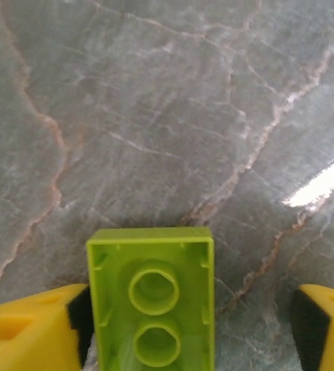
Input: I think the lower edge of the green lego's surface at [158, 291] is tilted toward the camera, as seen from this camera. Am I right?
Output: nope
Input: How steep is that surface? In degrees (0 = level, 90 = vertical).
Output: 2 degrees
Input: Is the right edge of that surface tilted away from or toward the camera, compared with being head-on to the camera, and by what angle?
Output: toward by 6 degrees
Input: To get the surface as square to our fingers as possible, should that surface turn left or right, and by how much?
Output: turn it left by 1 degree
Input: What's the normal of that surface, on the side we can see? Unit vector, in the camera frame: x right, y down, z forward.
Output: [-0.08, 0.20, -0.98]
